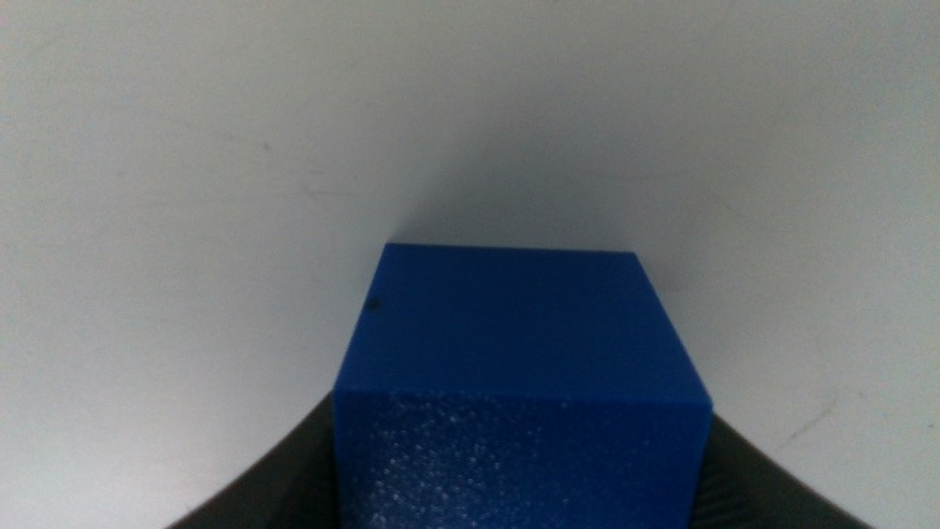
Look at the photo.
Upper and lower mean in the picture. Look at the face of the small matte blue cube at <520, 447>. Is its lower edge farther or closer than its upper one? Farther.
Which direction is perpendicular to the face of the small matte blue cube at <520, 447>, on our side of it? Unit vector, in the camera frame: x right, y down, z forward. x=0.01, y=0.38, z=-0.92
